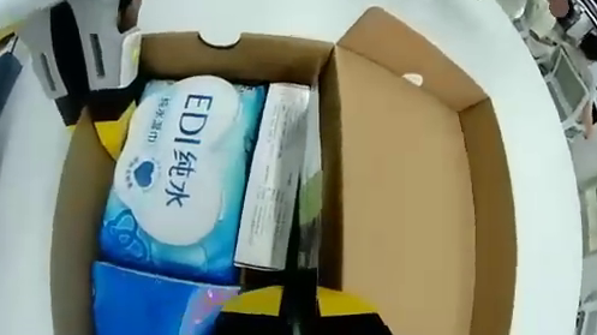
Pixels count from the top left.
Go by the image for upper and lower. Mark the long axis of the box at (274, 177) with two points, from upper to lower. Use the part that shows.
(292, 84) and (257, 269)
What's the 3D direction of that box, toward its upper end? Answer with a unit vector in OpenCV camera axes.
x=0.15, y=-0.92, z=0.35
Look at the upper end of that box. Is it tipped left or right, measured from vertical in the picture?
right
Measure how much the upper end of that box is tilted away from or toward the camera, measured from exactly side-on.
20 deg away
